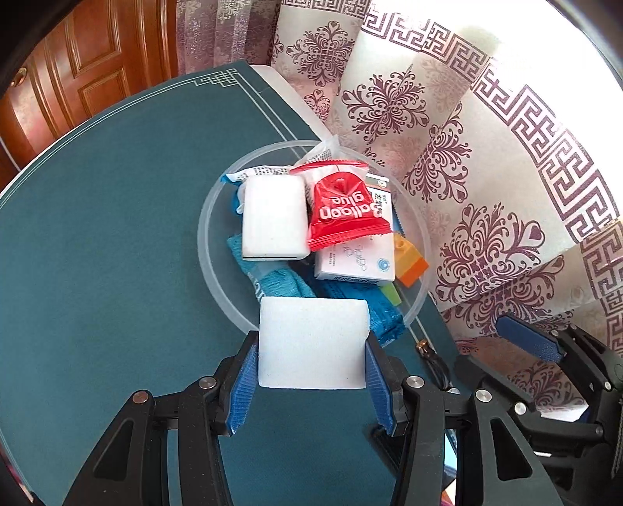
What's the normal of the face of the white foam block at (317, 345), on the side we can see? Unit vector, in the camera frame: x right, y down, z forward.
[0.12, -0.32, -0.94]
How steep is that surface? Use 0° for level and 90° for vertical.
7 degrees
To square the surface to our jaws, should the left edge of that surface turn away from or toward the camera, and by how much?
Turn it 6 degrees away from the camera
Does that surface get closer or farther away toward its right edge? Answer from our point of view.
Farther away
